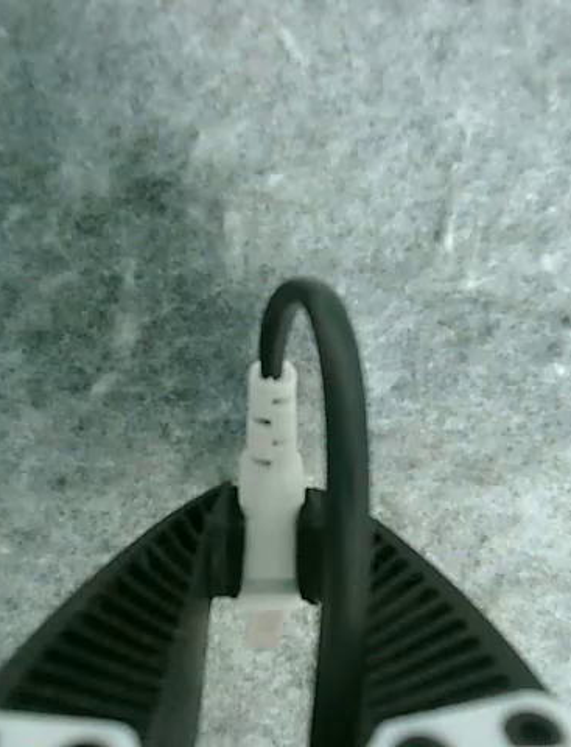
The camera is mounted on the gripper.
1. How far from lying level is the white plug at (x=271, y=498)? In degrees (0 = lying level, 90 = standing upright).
14 degrees
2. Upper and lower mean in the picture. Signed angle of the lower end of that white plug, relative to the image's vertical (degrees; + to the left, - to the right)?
0
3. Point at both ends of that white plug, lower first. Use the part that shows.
(x=272, y=646) and (x=270, y=361)
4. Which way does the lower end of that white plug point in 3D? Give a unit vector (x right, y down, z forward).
(0.01, 0.98, -0.19)
